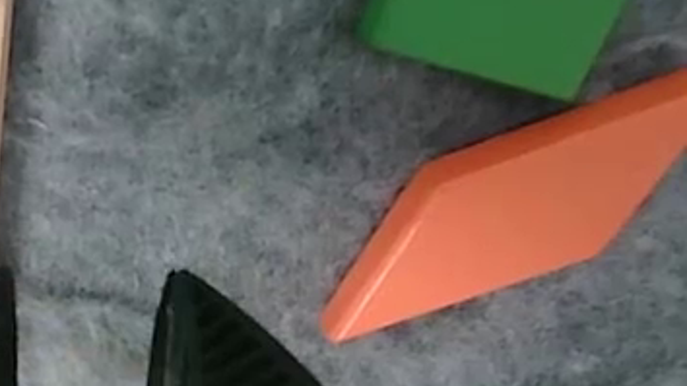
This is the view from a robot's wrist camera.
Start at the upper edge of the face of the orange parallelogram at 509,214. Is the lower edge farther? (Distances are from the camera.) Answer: yes
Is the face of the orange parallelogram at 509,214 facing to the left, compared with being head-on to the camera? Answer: no
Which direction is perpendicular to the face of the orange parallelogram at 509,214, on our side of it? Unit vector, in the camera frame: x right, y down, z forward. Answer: [0.29, 0.46, -0.84]
